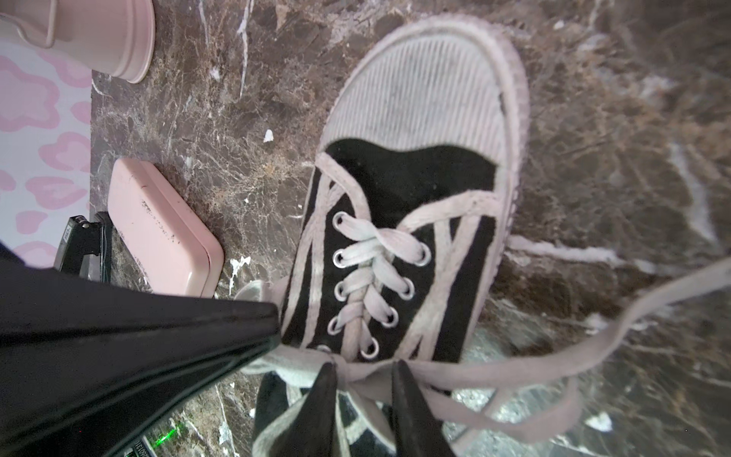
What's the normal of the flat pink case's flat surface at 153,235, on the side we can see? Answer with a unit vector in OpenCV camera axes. x=-0.46, y=0.05, z=-0.88
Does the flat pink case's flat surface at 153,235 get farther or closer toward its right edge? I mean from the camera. Closer.
